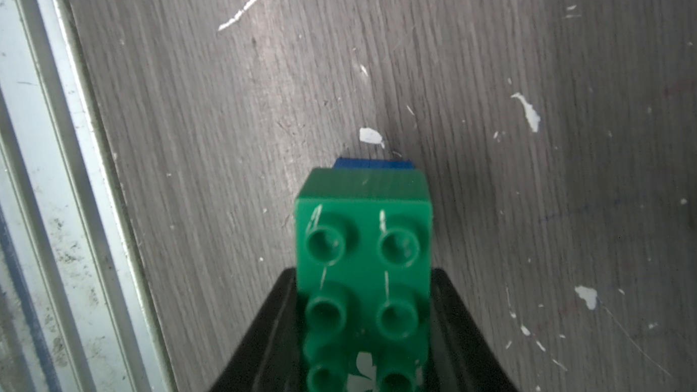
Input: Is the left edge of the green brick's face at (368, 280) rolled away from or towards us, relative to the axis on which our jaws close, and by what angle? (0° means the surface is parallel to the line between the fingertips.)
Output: 5° away.
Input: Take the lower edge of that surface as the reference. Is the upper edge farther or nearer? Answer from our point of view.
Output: Nearer.
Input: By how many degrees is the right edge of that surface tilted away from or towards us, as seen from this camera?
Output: 6° towards.
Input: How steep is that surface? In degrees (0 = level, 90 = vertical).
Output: 7°.
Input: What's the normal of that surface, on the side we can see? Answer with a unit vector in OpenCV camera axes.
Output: x=-0.16, y=0.29, z=-0.94
